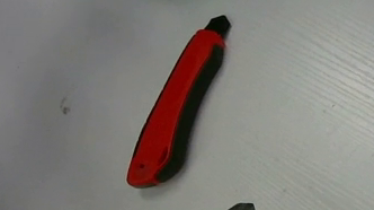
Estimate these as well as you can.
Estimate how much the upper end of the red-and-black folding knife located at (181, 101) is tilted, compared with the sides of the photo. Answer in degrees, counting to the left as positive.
-25
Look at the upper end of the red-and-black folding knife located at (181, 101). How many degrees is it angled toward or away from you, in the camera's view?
12° away from me
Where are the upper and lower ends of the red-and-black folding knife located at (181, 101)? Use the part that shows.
(221, 14) and (141, 189)
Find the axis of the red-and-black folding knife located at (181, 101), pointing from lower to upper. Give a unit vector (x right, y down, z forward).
(0.40, -0.90, 0.19)
